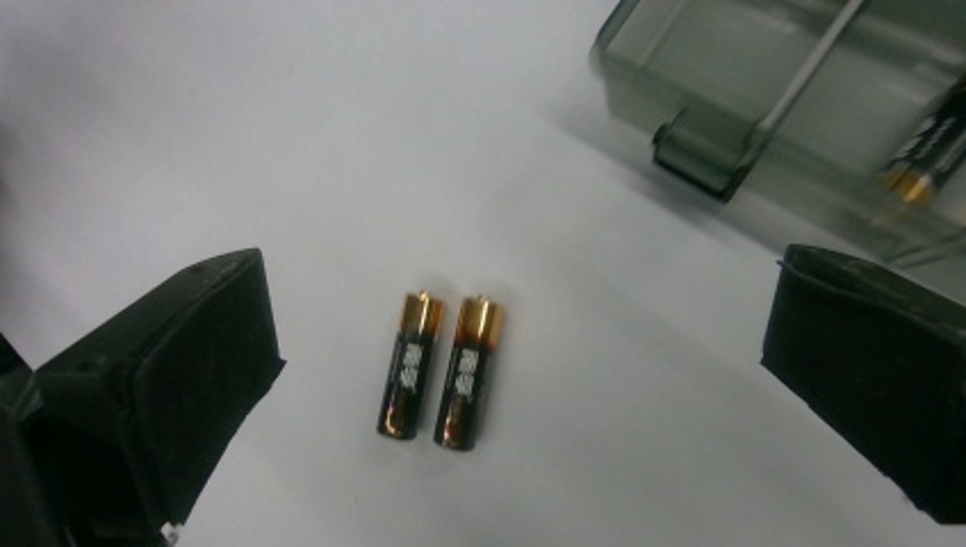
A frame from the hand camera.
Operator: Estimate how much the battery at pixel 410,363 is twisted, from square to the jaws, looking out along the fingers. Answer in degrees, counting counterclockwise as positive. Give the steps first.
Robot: Ends: upper 427,292; lower 393,437
Axis, lower to upper (right, down, forward): [0.22, -0.97, 0.09]
Fingers: [-0.01, -0.31, 0.95]
Result: -14
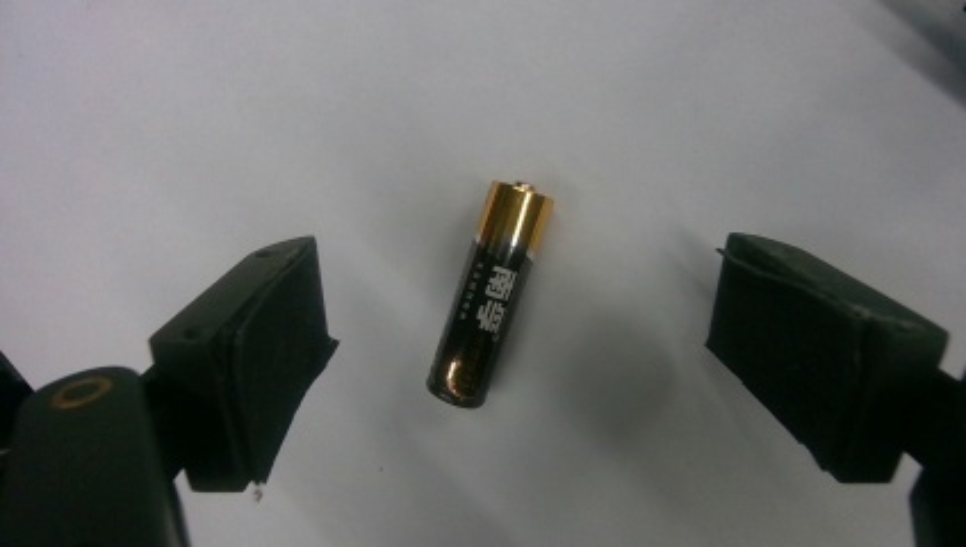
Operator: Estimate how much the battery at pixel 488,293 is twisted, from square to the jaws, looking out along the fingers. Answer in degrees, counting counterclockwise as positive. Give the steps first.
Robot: Ends: upper 527,184; lower 449,403
Axis, lower to upper (right, down, forward): [0.33, -0.94, -0.10]
Fingers: [-0.01, -0.31, 0.95]
Result: -19
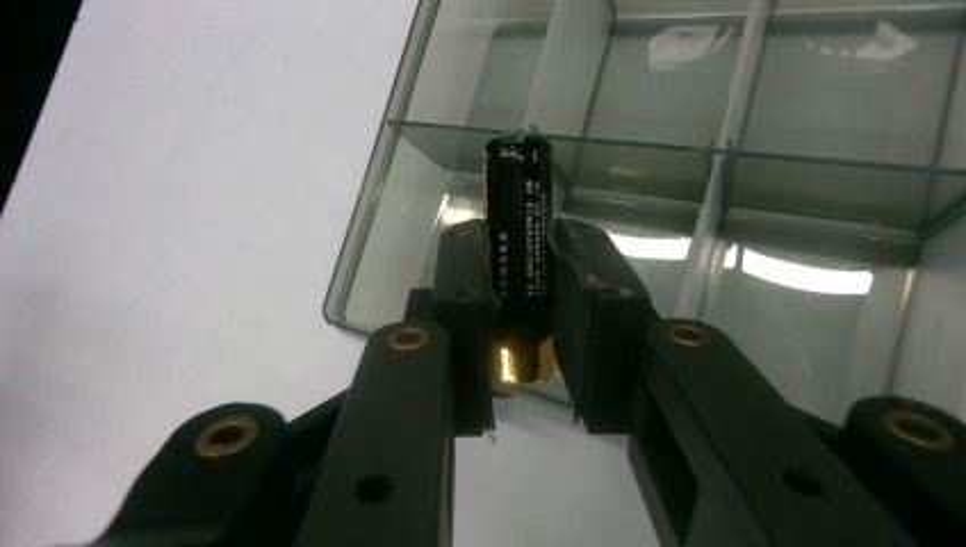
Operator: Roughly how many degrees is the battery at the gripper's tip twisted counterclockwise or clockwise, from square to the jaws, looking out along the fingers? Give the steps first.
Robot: Ends: upper 513,137; lower 528,381
Axis, lower to upper (right, down, forward): [-0.06, -1.00, -0.06]
Fingers: [-0.01, -0.31, 0.95]
Result: 4 degrees counterclockwise.
